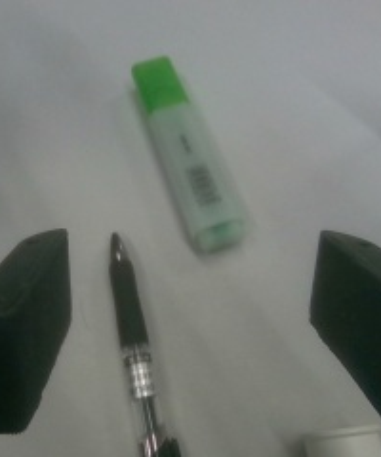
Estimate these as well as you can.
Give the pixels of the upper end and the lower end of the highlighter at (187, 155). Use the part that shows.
(148, 58) and (223, 246)
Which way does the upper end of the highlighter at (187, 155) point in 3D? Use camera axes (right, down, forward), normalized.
(-0.31, -0.84, 0.44)
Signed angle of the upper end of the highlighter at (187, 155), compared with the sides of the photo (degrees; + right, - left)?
-22
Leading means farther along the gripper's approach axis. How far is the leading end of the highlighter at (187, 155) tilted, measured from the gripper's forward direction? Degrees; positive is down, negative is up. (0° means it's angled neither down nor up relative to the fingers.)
-43
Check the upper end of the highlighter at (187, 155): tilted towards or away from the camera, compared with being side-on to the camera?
Away from the camera
